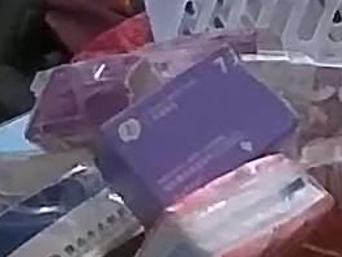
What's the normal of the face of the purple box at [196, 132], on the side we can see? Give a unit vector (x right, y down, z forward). [0.00, -0.46, -0.89]
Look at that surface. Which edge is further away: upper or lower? upper
